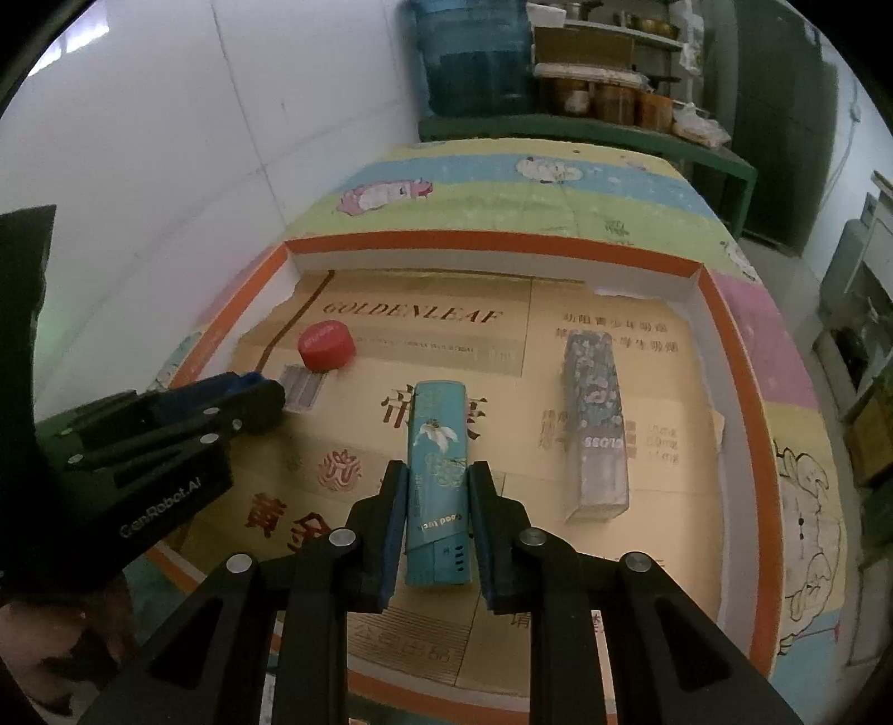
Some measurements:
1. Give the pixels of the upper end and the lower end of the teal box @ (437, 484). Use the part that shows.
(439, 380) and (435, 586)
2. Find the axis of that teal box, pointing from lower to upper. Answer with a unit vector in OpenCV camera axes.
x=0.00, y=-0.79, z=0.61
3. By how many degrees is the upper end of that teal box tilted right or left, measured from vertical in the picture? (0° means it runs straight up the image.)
right by 1 degree
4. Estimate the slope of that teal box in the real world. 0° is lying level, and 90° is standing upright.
3 degrees
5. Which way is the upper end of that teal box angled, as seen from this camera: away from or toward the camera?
away
